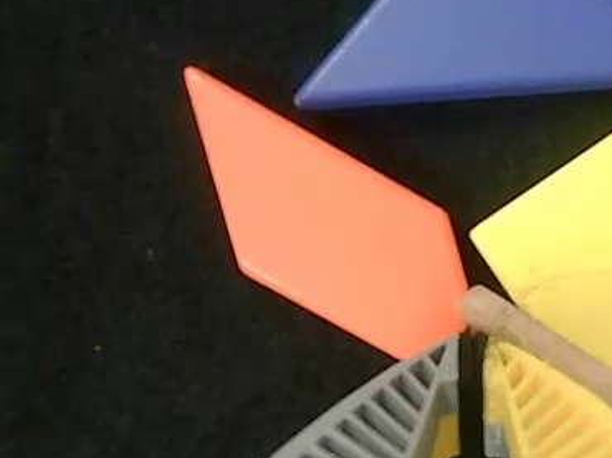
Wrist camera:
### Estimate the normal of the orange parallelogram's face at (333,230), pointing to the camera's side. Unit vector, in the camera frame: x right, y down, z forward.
(-0.23, 0.01, -0.97)

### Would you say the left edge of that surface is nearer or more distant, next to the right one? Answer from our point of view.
more distant

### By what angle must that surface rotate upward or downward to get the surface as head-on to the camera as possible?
0°

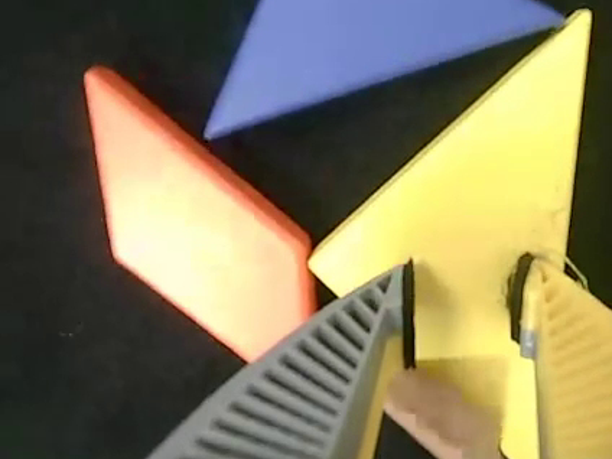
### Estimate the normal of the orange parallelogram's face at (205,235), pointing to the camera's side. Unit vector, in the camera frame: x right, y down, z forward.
(-0.19, 0.30, -0.93)

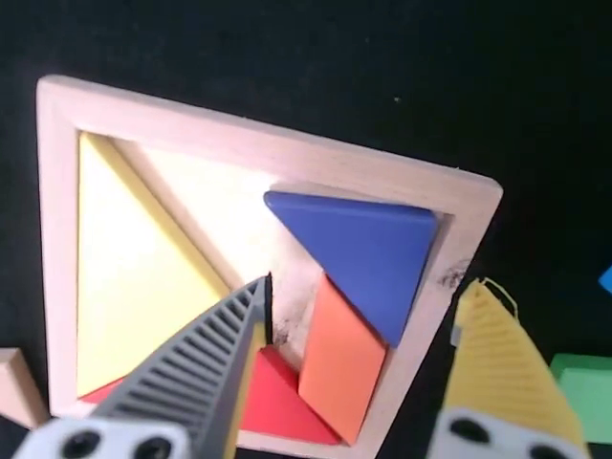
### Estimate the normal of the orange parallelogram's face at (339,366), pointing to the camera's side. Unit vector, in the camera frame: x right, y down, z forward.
(0.01, 0.39, -0.92)

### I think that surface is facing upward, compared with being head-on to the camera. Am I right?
nope

